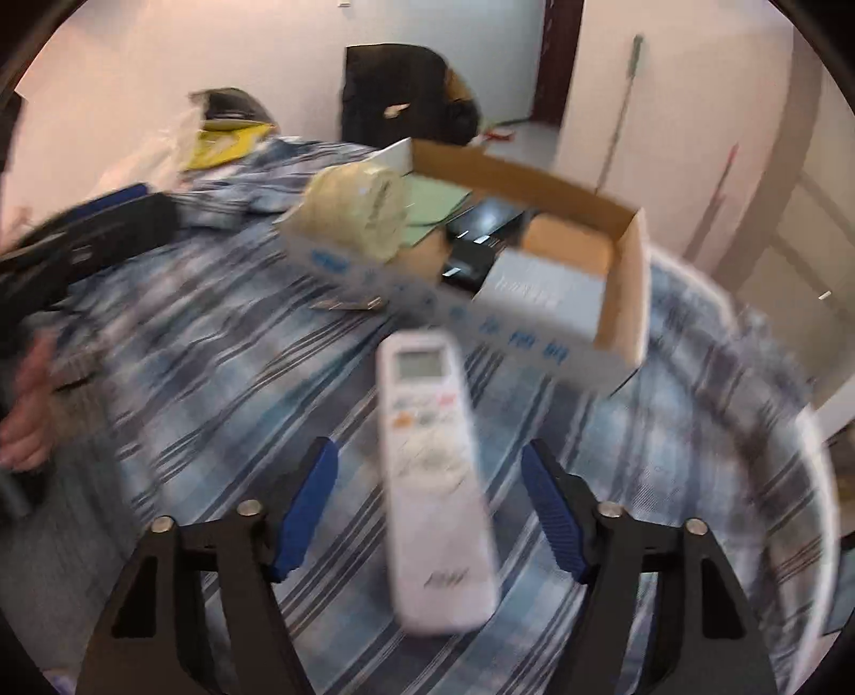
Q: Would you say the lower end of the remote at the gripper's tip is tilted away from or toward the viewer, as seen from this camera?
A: Toward
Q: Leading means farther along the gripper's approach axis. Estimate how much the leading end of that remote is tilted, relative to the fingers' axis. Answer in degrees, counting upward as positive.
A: 41
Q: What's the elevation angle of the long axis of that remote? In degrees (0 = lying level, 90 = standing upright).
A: 1 degree
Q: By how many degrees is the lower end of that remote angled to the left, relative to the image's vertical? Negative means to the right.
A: -6
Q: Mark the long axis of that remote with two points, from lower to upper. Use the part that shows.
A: (447, 634) and (414, 329)
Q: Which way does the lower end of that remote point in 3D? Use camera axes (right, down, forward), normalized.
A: (0.10, 0.81, -0.58)
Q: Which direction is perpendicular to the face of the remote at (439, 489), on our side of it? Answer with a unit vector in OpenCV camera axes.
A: (-0.09, -0.58, -0.81)
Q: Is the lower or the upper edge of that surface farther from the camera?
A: The upper edge
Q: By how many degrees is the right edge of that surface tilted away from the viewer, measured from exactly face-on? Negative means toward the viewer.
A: -4
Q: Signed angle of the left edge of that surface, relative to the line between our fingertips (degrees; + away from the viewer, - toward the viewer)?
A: 6
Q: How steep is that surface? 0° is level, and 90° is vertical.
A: 8 degrees
